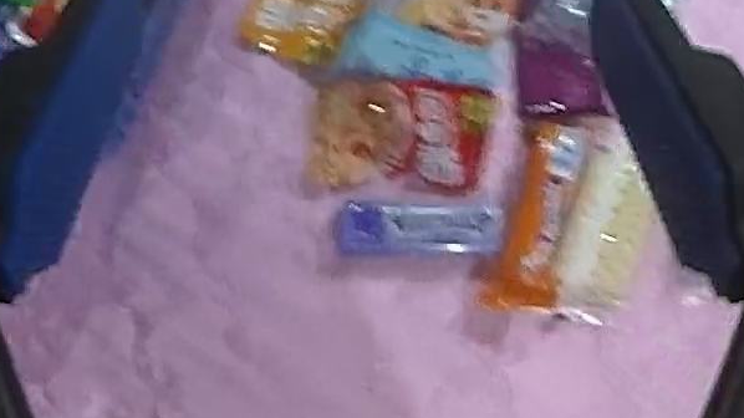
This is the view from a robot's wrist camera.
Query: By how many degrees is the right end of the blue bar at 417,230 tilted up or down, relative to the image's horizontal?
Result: up by 2 degrees
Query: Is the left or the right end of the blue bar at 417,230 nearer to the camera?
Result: left
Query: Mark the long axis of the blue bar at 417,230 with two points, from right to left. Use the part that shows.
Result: 502,226 and 332,231
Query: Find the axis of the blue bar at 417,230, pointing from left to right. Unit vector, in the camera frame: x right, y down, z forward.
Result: x=1.00, y=0.00, z=0.09
